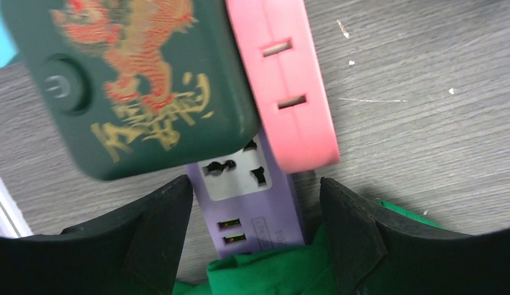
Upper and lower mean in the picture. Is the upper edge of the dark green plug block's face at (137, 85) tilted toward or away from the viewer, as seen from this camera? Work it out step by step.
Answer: Normal (right, down, forward): (-0.20, 0.32, -0.93)
Result: toward the viewer
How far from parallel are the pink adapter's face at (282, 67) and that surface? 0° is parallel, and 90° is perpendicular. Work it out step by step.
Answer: Normal (right, down, forward): (-0.17, 0.33, -0.93)
Other normal: (-0.20, 0.32, -0.93)
Result: 2 degrees
